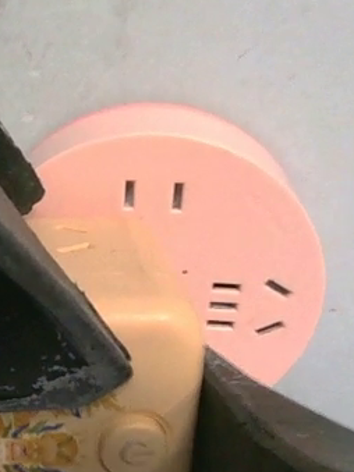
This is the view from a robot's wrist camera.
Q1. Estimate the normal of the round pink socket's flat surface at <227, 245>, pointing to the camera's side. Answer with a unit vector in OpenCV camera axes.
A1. [0.14, 0.41, -0.90]

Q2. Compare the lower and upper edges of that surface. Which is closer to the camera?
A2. Upper

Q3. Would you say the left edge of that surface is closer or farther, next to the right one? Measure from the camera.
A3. Closer

